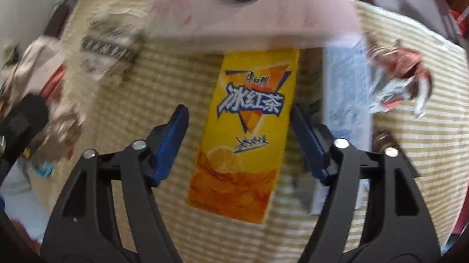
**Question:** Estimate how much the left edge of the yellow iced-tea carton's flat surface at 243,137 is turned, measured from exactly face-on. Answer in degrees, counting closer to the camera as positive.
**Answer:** -8

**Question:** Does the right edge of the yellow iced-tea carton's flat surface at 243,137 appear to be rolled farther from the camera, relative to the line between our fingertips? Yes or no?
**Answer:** No

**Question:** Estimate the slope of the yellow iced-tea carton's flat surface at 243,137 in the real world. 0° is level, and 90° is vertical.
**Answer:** 3 degrees

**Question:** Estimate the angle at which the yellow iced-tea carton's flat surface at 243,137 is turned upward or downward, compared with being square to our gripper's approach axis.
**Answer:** Upward by 38 degrees

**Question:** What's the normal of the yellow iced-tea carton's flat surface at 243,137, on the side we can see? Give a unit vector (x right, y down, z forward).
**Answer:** [-0.18, -0.02, -0.98]

